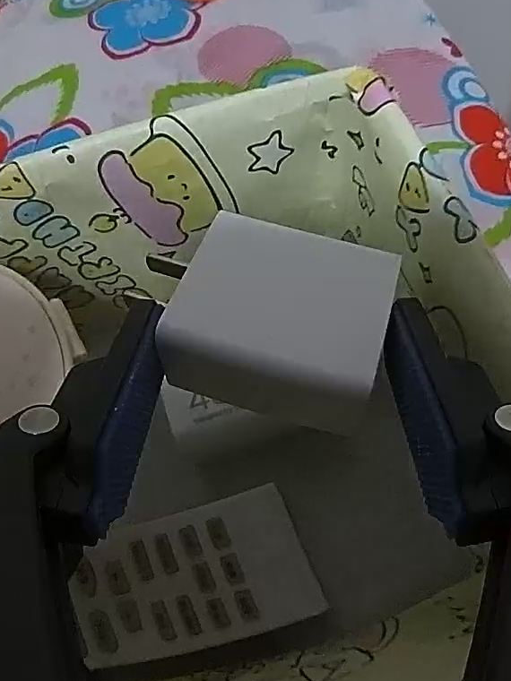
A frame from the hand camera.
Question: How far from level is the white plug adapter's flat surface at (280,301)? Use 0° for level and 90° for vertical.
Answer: 9 degrees

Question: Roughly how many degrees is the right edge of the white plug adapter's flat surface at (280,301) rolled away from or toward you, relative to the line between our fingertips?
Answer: away from me by 1 degree

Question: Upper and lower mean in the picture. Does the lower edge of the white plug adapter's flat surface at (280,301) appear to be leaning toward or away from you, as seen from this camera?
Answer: toward me

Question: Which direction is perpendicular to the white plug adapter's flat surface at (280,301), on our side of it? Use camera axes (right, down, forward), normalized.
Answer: [-0.01, -0.48, -0.88]

